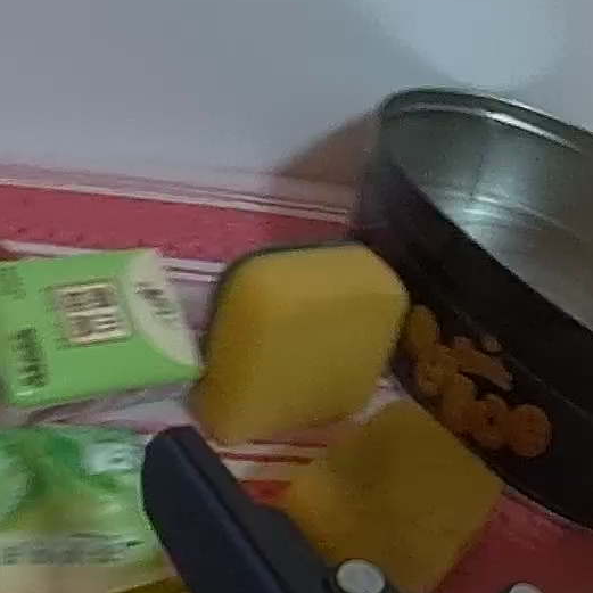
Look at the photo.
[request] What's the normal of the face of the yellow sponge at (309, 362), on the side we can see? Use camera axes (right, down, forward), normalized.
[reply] [0.50, 0.52, -0.69]
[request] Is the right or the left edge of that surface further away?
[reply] right
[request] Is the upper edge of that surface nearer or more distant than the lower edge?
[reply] nearer
